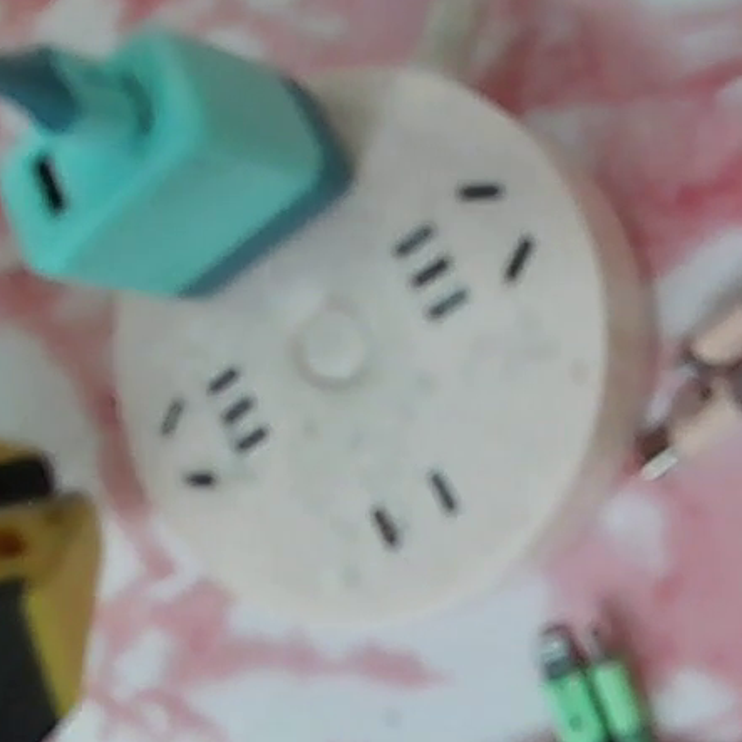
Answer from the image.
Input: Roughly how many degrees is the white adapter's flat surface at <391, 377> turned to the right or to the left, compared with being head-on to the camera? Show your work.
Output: Normal (right, down, forward): x=-0.48, y=-0.05, z=-0.87
Result: To the left by 28°
